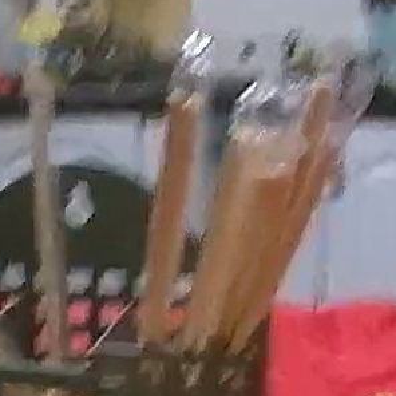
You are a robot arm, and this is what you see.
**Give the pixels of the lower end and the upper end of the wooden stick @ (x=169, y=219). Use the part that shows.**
(x=149, y=346) and (x=189, y=92)

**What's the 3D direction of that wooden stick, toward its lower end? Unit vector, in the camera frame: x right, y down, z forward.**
x=-0.16, y=0.94, z=0.30

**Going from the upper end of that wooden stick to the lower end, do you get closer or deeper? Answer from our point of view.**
deeper

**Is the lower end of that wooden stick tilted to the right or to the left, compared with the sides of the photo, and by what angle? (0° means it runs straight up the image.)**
9° to the left

